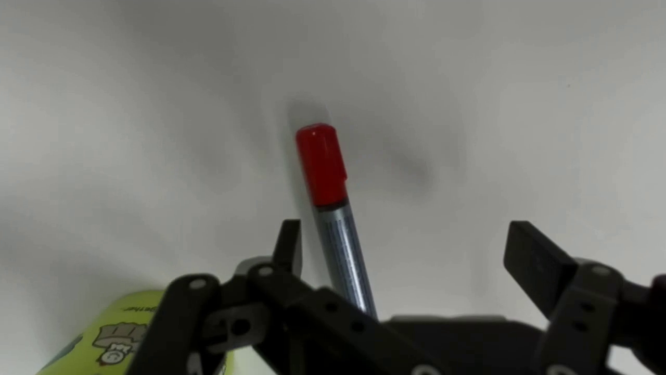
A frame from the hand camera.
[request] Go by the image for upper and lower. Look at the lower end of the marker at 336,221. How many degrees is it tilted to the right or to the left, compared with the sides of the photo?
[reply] 14 deg right
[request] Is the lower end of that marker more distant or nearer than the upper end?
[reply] More distant
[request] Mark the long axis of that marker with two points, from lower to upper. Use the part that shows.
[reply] 360,321 and 312,124
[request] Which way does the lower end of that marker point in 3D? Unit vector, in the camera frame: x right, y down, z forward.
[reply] [0.22, 0.93, 0.28]
